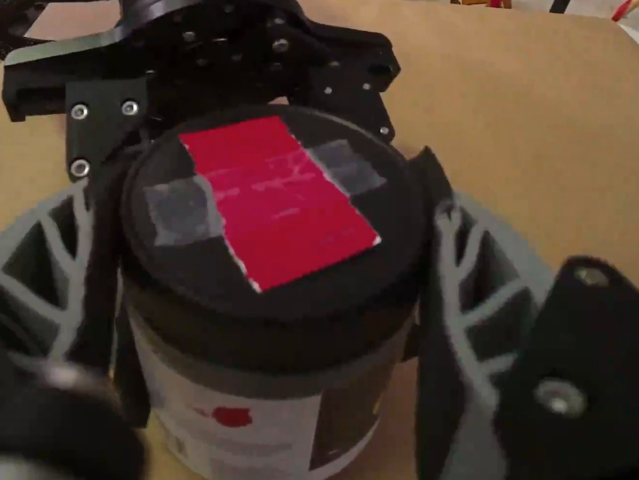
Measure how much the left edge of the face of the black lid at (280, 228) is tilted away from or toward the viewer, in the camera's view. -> 3 degrees toward.
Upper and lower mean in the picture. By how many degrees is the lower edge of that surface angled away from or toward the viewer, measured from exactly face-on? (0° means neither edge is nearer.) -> 41 degrees toward.
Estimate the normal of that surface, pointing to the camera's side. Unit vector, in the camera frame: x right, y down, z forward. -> (0.09, -0.63, -0.77)
